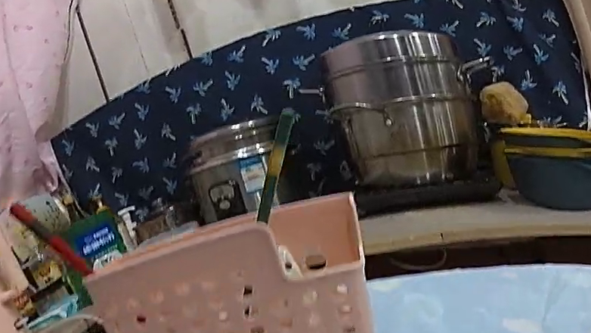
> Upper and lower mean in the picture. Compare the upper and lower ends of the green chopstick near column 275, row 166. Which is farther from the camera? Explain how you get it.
Ends: lower column 262, row 222; upper column 288, row 110
Axis, upper to lower (right, down, forward): x=-0.20, y=0.93, z=0.29
Result: the lower end
